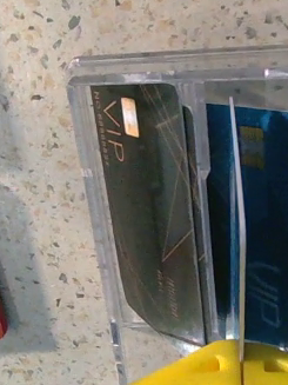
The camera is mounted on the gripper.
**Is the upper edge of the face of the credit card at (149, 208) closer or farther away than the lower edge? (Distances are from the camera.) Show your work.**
Normal (right, down, forward): [-0.81, 0.30, -0.51]
Result: closer

